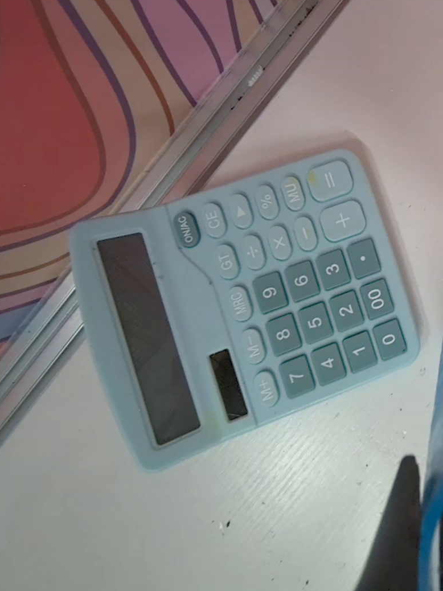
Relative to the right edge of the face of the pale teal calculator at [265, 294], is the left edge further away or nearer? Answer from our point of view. further away
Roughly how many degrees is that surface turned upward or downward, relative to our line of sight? 1° downward
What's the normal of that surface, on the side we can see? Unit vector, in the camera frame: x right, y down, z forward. (-0.37, 0.01, -0.93)
